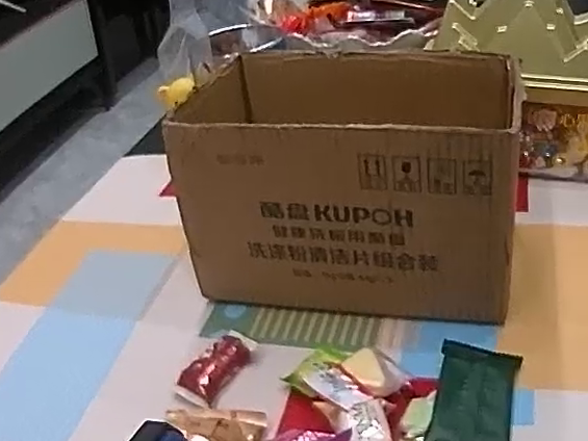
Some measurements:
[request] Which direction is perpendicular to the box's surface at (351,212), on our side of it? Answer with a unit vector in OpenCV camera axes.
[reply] [-0.30, 0.56, -0.77]
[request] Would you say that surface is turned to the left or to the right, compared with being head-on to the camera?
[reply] to the left
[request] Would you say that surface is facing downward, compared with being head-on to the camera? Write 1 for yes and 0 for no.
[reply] 1
